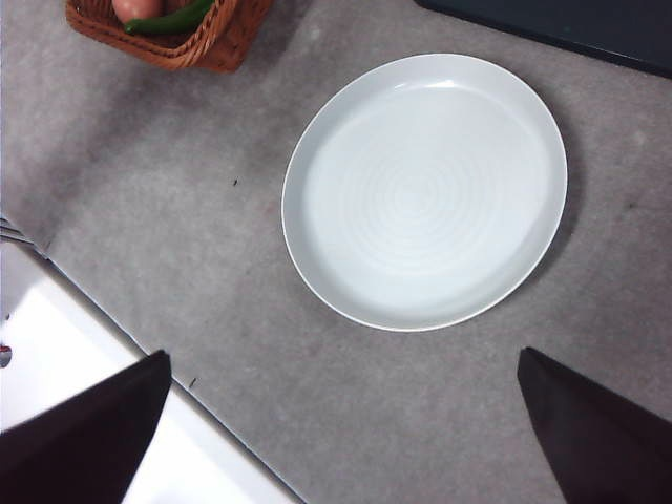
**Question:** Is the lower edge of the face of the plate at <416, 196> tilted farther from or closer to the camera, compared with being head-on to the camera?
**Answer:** closer to the camera

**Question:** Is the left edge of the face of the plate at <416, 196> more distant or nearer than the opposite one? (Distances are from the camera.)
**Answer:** more distant

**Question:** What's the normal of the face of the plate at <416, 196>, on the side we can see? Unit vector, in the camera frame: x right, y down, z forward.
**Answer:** [-0.41, -0.22, -0.88]

